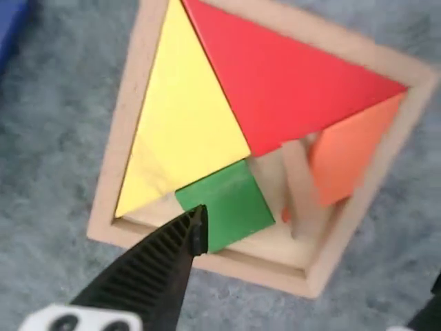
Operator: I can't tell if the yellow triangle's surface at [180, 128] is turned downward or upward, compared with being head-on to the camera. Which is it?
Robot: Downward
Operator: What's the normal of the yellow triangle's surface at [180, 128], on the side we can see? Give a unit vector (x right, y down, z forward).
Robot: (0.01, 0.32, -0.95)
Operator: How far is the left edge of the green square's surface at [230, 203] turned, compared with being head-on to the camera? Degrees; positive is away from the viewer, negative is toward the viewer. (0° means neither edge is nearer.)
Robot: -4
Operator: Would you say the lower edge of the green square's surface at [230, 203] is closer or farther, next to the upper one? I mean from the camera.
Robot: Farther
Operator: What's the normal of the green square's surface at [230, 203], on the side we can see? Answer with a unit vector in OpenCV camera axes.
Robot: (0.03, 0.33, -0.94)
